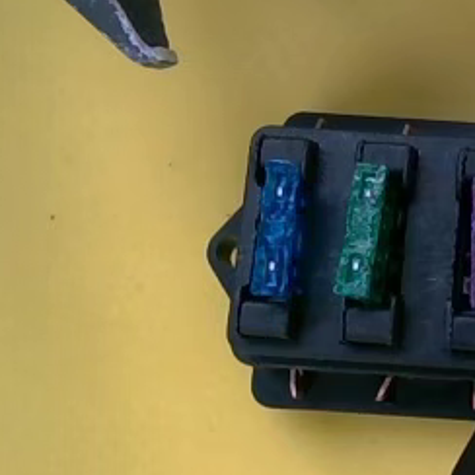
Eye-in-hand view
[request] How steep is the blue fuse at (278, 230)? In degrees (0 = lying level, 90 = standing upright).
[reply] 1 deg
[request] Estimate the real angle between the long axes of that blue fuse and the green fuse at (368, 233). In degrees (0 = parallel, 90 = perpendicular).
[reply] 3 deg
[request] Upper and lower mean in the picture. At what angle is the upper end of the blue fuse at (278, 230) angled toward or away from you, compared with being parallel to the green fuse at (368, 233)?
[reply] Away by 2 deg
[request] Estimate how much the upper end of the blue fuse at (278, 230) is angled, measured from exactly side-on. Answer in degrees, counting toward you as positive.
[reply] -11
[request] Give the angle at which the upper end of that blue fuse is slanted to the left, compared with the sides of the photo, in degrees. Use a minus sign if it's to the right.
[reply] -5
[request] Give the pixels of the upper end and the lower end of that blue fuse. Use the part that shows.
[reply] (284, 161) and (272, 299)
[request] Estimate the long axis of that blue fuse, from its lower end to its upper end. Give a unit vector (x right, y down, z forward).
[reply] (0.09, -0.98, 0.19)
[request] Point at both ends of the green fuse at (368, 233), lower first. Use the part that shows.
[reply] (360, 302) and (376, 164)
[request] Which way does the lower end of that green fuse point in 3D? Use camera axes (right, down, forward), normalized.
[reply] (-0.14, 0.98, -0.15)
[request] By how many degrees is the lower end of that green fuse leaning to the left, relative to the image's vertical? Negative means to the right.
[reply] 7
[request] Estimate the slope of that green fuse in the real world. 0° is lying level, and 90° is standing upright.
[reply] 1 deg
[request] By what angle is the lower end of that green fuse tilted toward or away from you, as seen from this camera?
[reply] Toward by 10 deg
